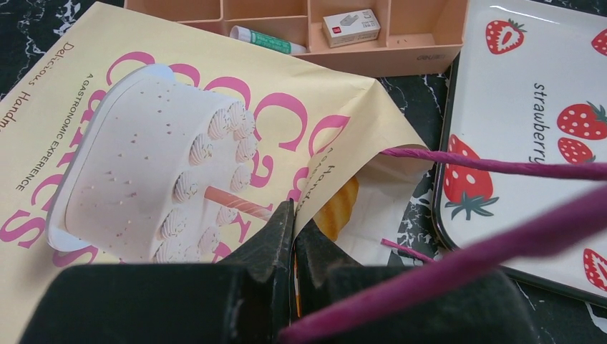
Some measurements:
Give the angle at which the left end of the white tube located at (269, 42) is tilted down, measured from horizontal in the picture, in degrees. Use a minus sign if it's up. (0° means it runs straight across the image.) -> -16
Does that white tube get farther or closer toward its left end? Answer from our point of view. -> Closer
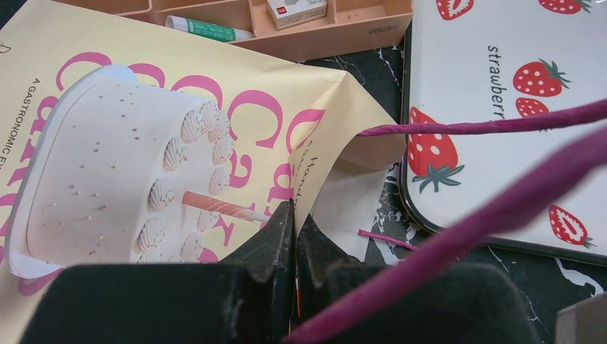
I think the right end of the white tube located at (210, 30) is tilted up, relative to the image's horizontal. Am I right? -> No
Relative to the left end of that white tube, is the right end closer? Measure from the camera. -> No
